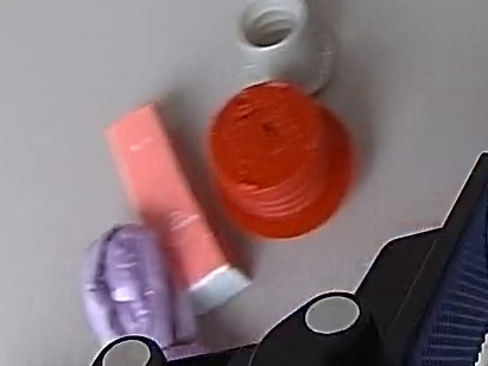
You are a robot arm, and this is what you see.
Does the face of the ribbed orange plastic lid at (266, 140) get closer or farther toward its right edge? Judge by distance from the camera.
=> closer
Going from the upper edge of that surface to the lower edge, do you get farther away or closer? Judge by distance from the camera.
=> closer
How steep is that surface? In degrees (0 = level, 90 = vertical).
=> 2°
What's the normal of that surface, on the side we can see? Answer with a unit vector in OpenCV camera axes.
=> [-0.35, -0.40, -0.84]
